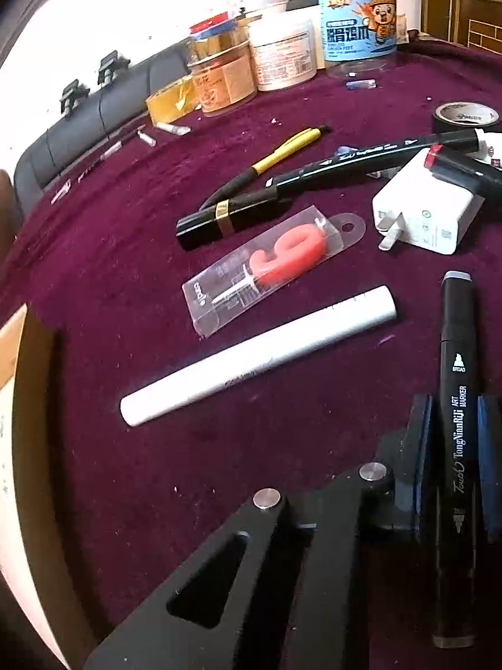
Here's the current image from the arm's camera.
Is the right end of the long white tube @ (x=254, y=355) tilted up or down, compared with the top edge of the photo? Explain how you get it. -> Ends: right (x=393, y=299); left (x=121, y=415)
Result: Up
